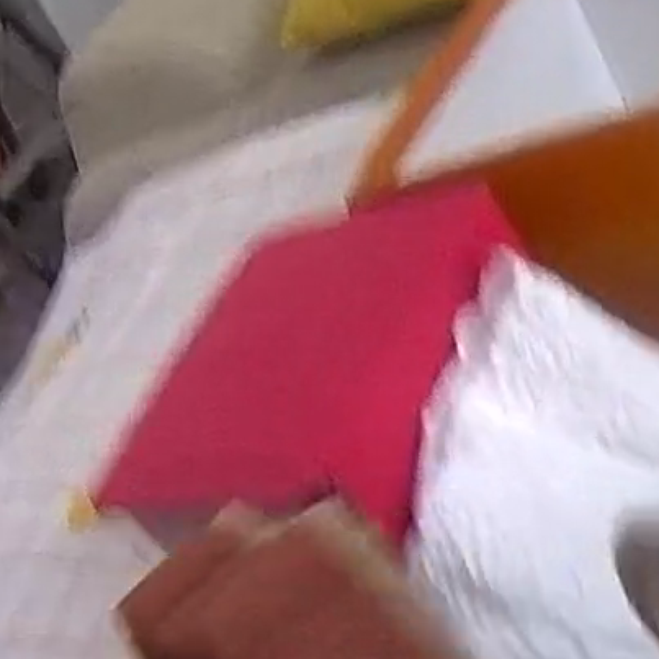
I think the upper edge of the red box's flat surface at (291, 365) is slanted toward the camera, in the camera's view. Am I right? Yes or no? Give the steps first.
Normal (right, down, forward): x=-0.58, y=-0.68, z=-0.45
Result: No.
